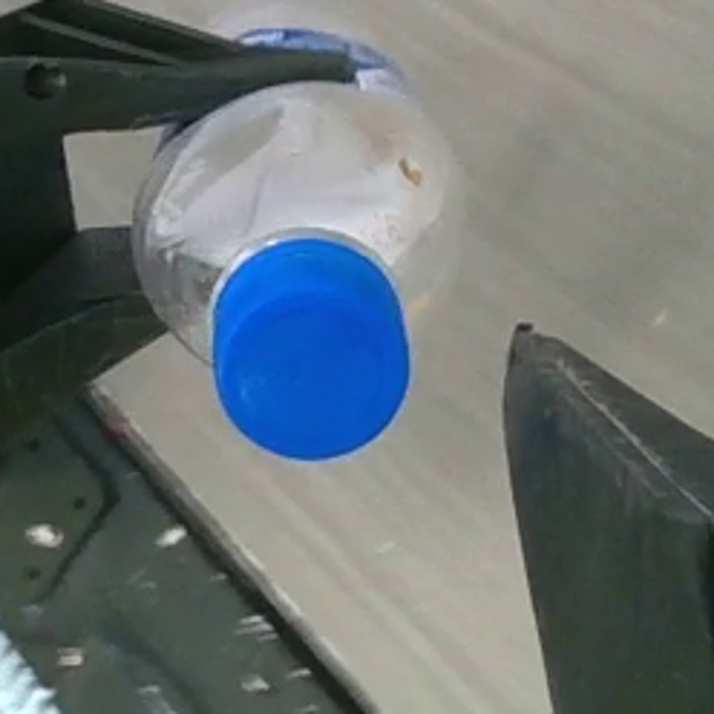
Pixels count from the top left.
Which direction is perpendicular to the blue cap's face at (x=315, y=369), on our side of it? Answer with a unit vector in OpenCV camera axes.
x=-0.06, y=0.33, z=-0.94

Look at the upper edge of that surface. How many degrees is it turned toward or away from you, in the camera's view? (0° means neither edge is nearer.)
toward by 20°

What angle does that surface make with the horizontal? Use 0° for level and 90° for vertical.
38°

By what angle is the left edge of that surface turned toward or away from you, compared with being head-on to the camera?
away by 5°

